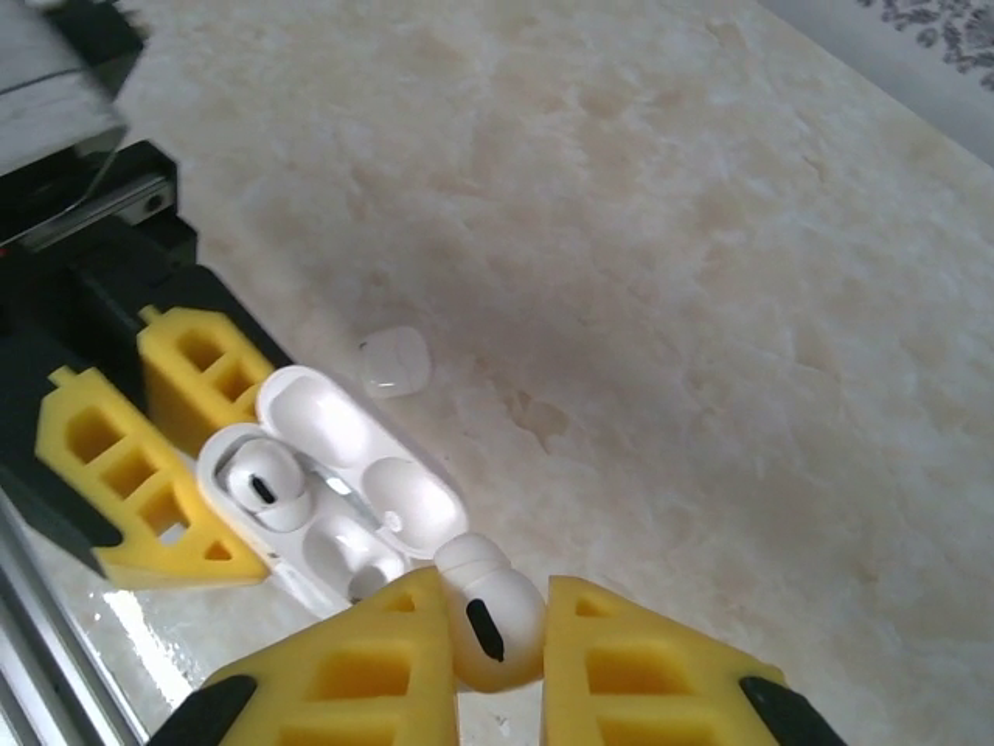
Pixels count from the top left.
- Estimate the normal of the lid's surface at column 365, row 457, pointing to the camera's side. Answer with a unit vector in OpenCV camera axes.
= (-0.09, 0.20, -0.98)
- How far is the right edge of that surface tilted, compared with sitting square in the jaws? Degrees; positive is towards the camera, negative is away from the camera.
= 5
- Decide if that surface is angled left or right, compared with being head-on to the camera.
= left
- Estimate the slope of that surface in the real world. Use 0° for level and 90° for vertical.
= 35°
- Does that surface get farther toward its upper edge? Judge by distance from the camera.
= no
